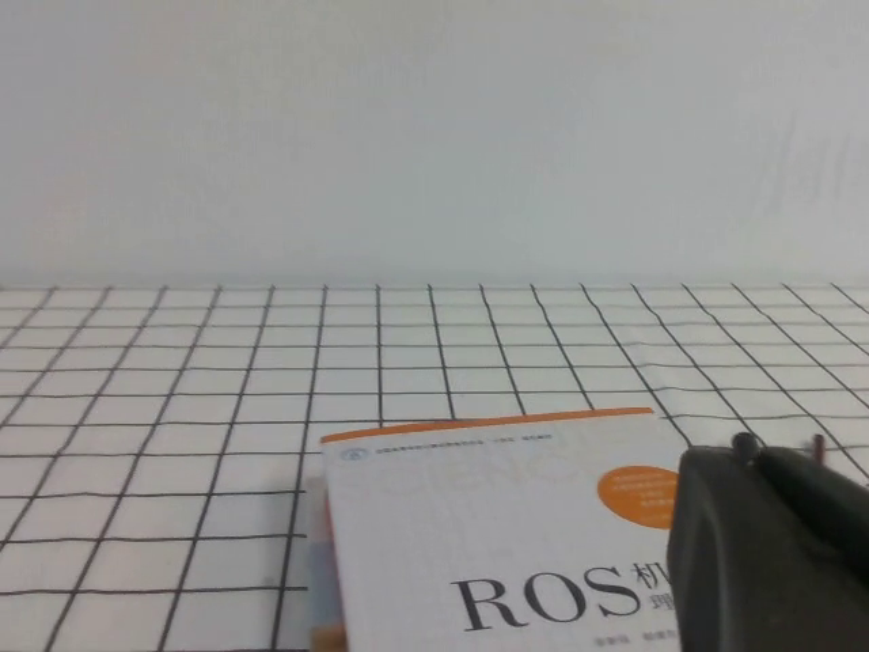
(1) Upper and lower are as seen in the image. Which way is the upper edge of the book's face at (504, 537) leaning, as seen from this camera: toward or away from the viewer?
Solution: away
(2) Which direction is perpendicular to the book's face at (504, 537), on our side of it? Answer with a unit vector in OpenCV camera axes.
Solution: (0.01, -0.92, -0.39)
